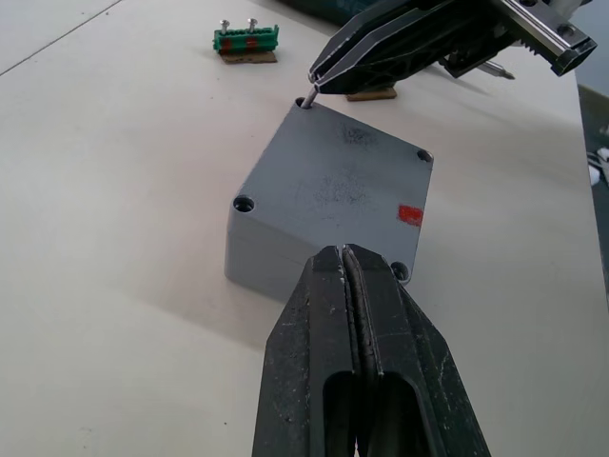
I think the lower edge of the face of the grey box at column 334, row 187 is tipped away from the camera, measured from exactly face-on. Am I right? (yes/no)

No

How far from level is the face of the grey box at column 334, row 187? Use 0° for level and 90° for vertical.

2 degrees

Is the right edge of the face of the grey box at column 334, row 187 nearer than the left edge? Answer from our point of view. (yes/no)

No

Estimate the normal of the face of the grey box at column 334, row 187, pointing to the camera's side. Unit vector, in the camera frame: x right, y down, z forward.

(0.22, -0.52, -0.82)

